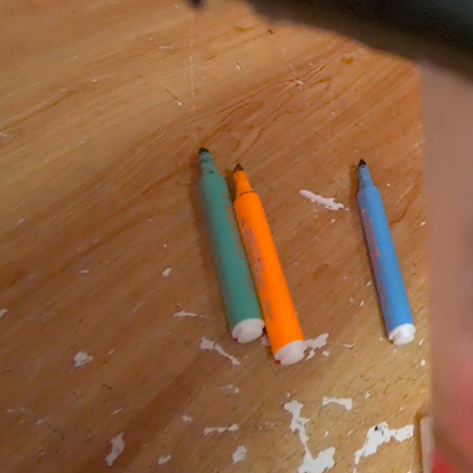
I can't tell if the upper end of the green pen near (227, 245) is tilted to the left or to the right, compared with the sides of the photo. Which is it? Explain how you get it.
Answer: Ends: upper (205, 148); lower (249, 341)
Result: left
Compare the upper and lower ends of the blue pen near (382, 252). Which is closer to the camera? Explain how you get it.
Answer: Ends: upper (360, 161); lower (405, 344)
Axis, lower to upper (right, down, forward): (-0.07, -0.82, 0.56)
Result: lower
